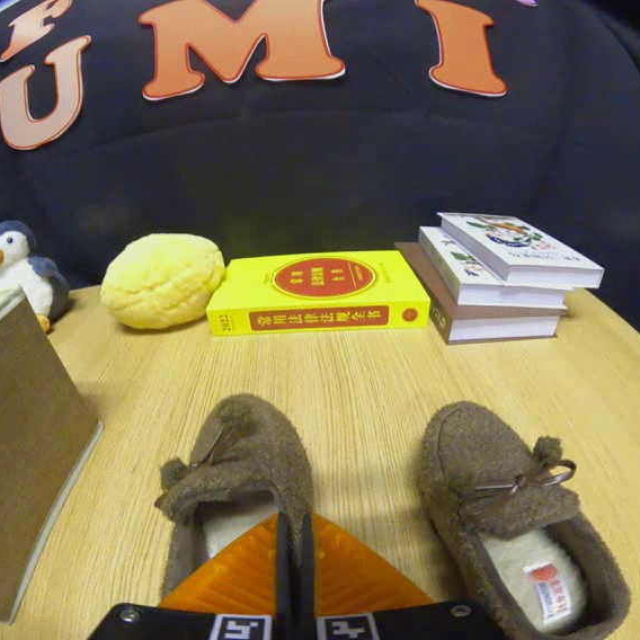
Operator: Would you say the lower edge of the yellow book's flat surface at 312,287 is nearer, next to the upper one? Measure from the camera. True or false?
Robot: true
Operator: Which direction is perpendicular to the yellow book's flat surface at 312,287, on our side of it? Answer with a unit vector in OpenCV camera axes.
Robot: (-0.04, -0.82, -0.57)
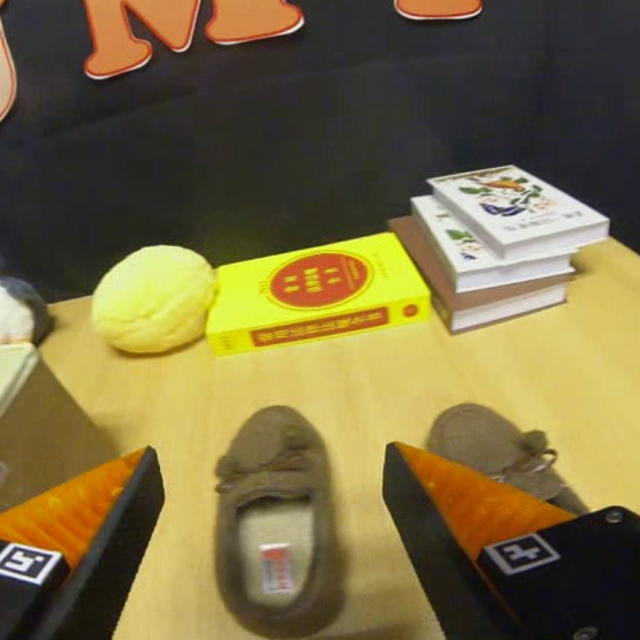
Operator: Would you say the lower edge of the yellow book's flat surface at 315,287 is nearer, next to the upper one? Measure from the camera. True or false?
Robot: true
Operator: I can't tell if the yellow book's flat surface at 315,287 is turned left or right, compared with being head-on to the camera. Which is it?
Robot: left
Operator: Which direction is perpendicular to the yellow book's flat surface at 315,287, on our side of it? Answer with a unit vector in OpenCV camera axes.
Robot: (-0.15, -0.75, -0.65)
